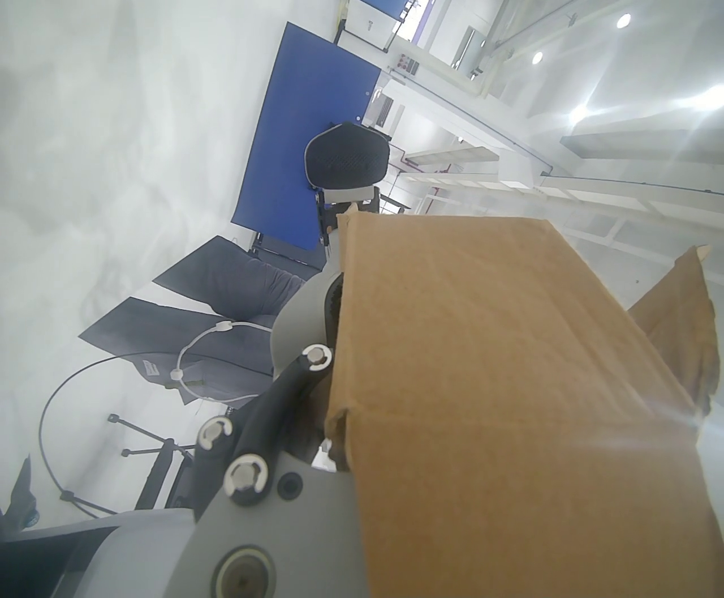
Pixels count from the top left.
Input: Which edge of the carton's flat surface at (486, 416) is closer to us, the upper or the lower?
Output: Lower
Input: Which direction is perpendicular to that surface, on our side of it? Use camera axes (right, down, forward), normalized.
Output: (0.05, -0.63, -0.77)
